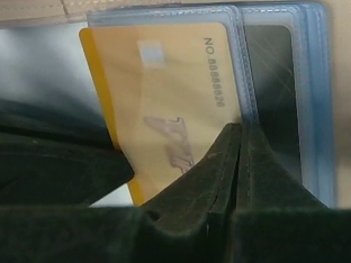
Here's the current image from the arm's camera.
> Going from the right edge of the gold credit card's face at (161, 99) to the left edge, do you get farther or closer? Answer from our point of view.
farther
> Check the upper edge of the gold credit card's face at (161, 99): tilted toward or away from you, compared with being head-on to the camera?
toward me
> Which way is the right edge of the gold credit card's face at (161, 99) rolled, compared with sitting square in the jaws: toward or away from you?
toward me
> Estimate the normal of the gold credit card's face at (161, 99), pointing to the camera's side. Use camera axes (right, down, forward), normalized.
x=-0.39, y=0.51, z=-0.77
